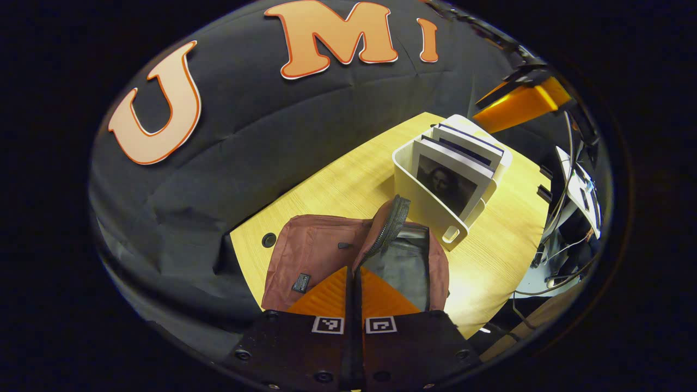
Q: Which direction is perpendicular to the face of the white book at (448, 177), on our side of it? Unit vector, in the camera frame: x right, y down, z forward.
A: [-0.81, 0.51, -0.29]
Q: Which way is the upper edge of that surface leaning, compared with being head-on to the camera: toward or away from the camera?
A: Toward
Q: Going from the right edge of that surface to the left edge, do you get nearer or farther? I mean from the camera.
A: Farther
